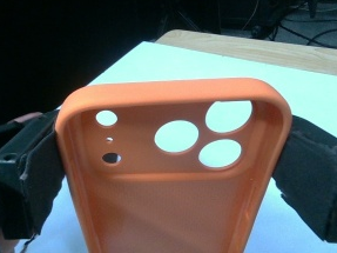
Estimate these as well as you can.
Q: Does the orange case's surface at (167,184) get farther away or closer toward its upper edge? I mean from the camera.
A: closer
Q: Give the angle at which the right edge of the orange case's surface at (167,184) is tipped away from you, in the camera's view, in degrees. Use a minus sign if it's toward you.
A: 5
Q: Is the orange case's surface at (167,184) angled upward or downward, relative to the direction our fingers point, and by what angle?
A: downward by 7°
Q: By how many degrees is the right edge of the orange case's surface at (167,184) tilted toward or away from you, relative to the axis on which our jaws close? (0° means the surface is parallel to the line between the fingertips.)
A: toward me by 1°
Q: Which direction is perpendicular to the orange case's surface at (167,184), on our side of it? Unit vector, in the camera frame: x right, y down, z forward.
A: (0.08, 0.48, -0.88)
